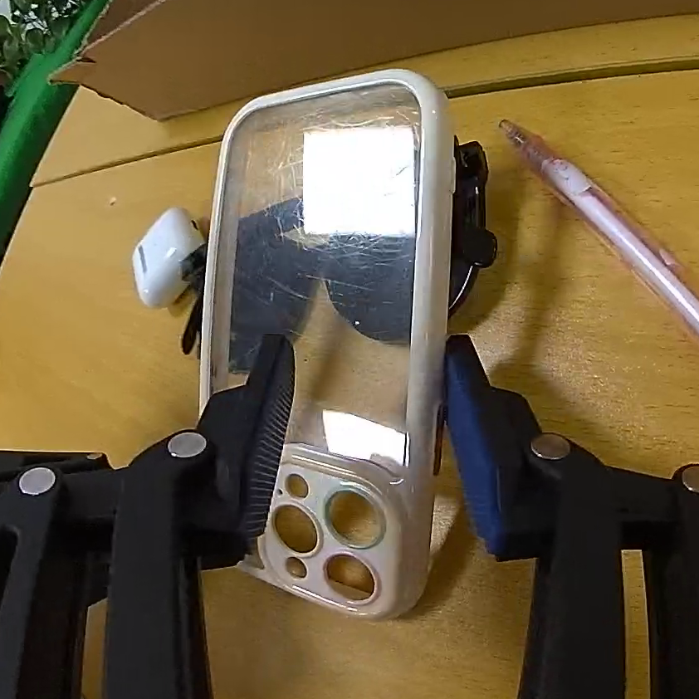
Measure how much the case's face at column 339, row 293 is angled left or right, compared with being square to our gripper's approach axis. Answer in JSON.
{"direction": "left", "degrees": 35}
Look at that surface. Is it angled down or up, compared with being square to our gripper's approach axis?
up
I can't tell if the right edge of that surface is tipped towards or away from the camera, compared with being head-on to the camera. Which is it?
towards
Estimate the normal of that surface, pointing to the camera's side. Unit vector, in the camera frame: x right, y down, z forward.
x=-0.55, y=0.02, z=-0.84
